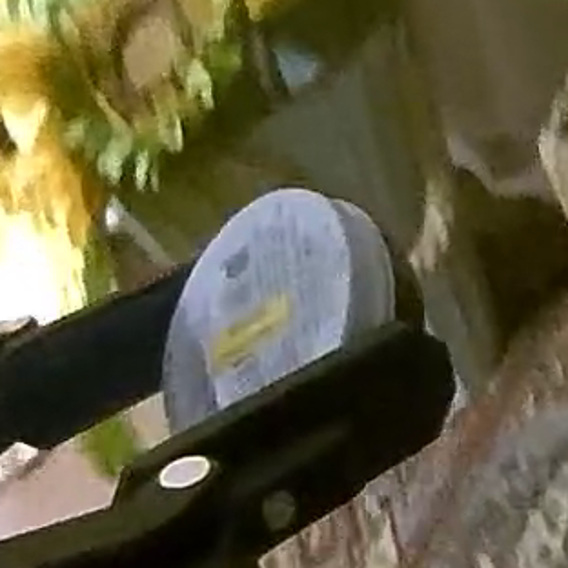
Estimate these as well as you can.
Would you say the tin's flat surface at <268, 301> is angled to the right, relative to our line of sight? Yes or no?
no
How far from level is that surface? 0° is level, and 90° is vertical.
28 deg
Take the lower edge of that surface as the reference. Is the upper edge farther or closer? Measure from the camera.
farther
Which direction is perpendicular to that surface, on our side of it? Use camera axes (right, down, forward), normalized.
x=-0.72, y=-0.33, z=-0.61
